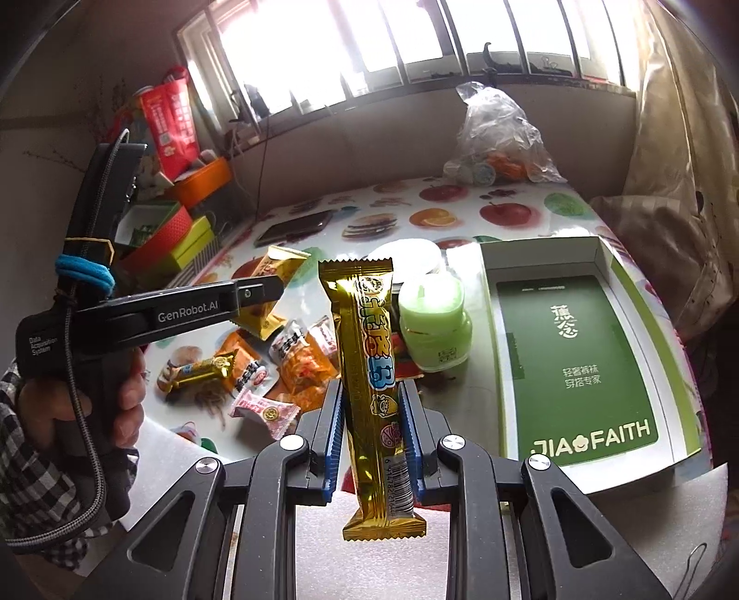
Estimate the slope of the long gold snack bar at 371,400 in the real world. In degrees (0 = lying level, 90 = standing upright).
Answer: 30°
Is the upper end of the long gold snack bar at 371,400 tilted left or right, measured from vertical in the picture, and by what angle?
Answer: left by 7°
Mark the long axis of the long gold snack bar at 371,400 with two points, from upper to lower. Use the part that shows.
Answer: 354,258 and 389,540
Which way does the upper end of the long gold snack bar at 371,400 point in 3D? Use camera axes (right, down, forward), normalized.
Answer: (-0.12, -0.93, 0.35)
